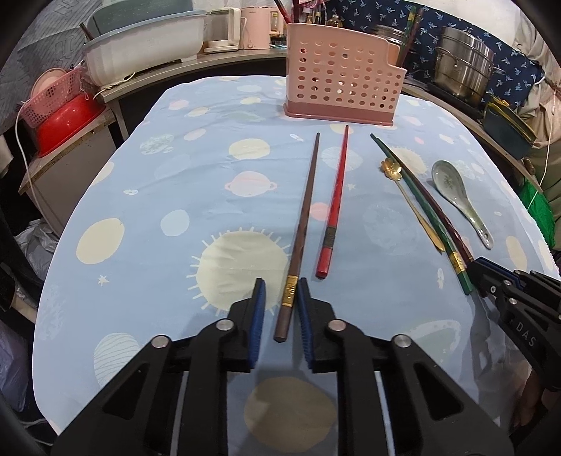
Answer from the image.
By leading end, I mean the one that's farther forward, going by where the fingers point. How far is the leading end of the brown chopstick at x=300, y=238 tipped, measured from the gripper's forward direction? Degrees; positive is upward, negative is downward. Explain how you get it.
Ends: upper x=318, y=132; lower x=278, y=342
Axis, lower to upper (right, down, forward): [0.20, -0.75, 0.63]
Fingers: [-0.01, -0.27, 0.96]
Result: 35
